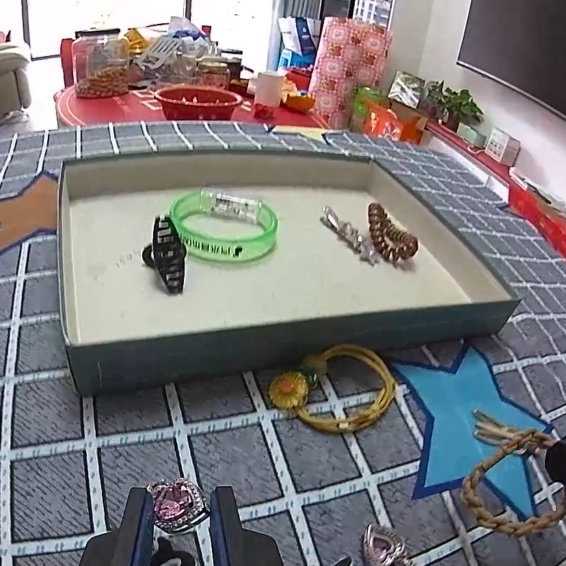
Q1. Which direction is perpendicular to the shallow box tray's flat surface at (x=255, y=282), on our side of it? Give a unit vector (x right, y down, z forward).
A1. (0.21, -0.78, -0.59)

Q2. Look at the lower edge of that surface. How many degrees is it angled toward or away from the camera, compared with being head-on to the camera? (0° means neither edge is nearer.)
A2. 52° toward

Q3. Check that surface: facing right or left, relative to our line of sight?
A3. right

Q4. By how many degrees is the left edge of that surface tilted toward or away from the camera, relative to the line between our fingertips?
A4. 2° toward

